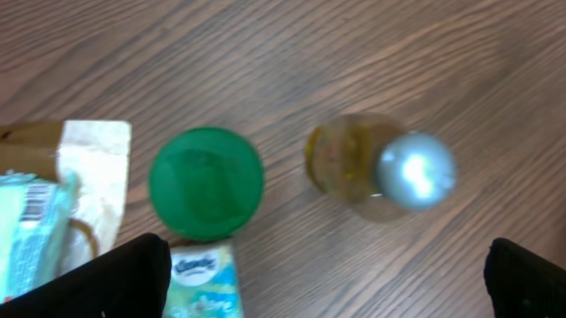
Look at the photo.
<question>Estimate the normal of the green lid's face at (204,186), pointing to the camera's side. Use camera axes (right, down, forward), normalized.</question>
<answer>x=0.09, y=0.02, z=-1.00</answer>
